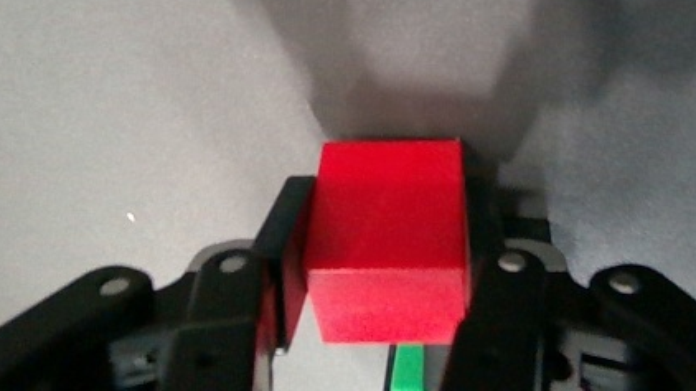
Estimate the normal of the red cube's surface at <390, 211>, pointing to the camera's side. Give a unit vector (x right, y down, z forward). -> [-0.11, -0.52, -0.85]
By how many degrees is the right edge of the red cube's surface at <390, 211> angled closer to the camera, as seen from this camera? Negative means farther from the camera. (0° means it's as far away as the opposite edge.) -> 4
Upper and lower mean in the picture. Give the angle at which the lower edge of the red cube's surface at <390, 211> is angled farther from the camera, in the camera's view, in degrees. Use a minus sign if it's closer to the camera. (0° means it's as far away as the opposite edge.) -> -30
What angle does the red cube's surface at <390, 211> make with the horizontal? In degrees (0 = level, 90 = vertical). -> 88°.
